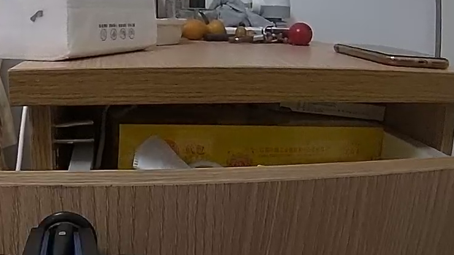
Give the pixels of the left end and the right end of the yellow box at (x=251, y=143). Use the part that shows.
(x=118, y=137) and (x=382, y=147)
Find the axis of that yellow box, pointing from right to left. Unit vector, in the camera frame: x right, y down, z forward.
x=-0.92, y=-0.04, z=-0.39
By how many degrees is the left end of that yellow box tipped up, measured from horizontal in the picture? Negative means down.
2
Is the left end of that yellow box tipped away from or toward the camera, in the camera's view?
toward
